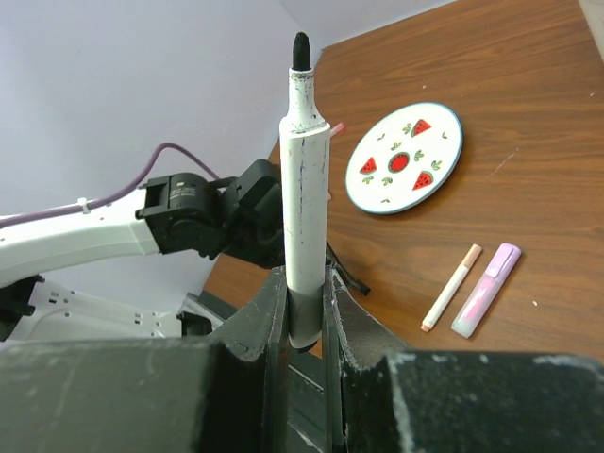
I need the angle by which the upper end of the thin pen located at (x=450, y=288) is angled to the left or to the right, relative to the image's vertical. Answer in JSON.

{"direction": "right", "degrees": 33}

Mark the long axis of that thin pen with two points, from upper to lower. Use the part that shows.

(x=478, y=246) and (x=423, y=330)

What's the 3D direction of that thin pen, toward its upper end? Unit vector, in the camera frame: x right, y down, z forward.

(0.54, -0.84, 0.00)

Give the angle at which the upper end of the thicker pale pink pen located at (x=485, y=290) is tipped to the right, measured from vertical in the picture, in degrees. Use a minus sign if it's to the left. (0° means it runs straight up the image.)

32

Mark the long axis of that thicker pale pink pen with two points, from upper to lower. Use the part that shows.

(x=513, y=244) and (x=458, y=334)

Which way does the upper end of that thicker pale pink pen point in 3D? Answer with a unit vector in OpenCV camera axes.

(0.51, -0.86, -0.02)

